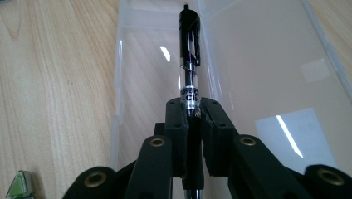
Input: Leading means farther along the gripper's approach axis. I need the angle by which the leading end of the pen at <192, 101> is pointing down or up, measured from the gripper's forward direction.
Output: up by 55°
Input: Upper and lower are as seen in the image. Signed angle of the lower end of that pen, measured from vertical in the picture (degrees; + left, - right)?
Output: -2
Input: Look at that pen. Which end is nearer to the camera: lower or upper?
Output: lower
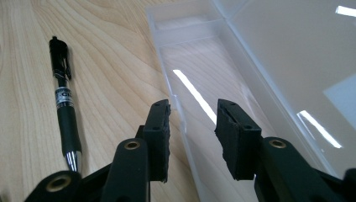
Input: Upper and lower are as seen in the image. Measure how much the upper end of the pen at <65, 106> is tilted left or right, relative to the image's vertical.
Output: left by 7°
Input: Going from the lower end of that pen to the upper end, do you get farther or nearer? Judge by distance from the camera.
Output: farther
